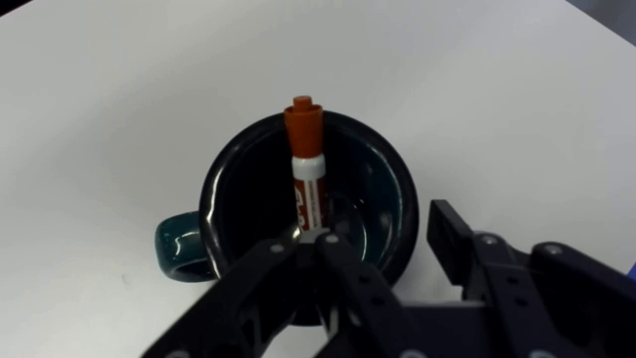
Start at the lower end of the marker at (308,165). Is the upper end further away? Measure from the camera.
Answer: no
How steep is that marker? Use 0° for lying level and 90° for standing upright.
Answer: 46°
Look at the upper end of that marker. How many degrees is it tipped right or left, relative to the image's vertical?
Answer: 4° left
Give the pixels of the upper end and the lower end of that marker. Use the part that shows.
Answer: (303,95) and (313,233)
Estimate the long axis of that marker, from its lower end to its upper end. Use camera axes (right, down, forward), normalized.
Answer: (-0.05, -0.91, -0.42)
